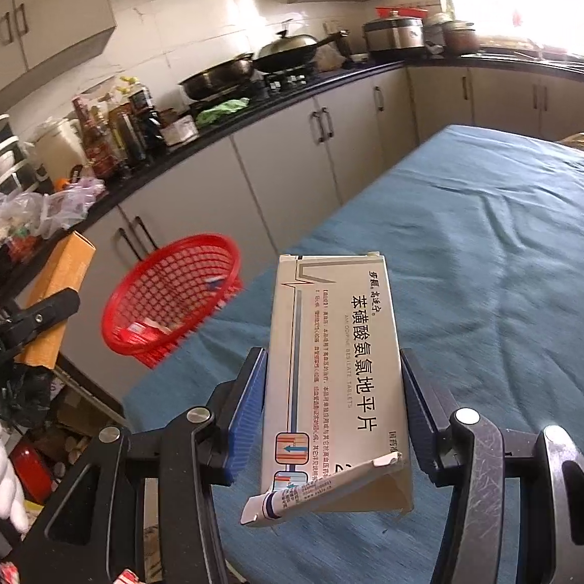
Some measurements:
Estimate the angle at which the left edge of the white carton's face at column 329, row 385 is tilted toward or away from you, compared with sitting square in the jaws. 5 degrees away from me
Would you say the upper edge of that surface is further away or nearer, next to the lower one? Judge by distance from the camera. further away
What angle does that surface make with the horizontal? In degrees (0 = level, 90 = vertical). 11 degrees
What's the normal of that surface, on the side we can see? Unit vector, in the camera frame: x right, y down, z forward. [-0.17, -0.59, -0.79]
